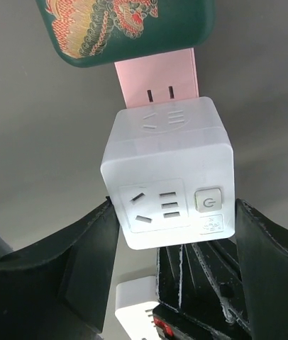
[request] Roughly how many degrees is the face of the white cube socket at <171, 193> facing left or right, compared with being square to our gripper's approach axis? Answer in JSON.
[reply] {"direction": "right", "degrees": 3}
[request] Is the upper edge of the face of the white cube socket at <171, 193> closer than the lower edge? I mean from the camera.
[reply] Yes
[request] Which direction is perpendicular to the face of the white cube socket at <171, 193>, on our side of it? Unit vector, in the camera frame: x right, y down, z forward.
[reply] [-0.06, 0.51, -0.86]
